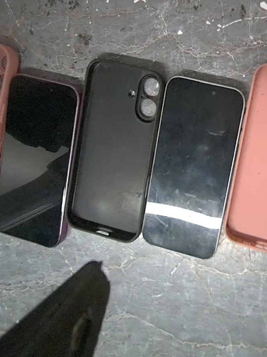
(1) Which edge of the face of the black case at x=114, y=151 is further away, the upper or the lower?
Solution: lower
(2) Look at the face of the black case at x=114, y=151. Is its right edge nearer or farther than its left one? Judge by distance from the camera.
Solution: nearer
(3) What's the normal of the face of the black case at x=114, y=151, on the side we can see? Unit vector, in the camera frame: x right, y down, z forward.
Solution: [-0.43, 0.25, -0.87]
